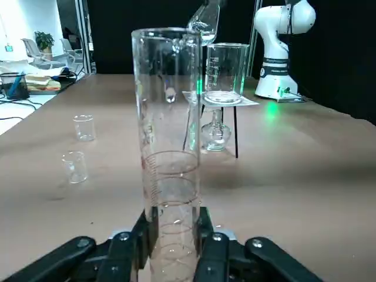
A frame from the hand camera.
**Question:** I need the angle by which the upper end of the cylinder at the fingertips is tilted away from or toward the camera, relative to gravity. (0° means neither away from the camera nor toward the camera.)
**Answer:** 10° away

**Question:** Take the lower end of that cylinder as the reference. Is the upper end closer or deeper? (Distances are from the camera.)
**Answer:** closer

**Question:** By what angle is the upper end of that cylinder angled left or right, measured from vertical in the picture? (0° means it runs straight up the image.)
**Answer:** 3° left

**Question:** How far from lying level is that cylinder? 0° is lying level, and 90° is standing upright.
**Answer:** 80°

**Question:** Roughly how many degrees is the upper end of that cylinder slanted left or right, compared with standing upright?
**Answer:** 4° left

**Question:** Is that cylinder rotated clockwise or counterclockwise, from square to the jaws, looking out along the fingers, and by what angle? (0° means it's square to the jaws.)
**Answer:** 1° counterclockwise

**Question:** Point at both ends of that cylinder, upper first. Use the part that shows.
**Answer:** (162, 28) and (177, 281)

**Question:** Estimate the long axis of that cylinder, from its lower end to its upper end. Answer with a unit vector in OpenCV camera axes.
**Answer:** [-0.03, -0.97, -0.26]

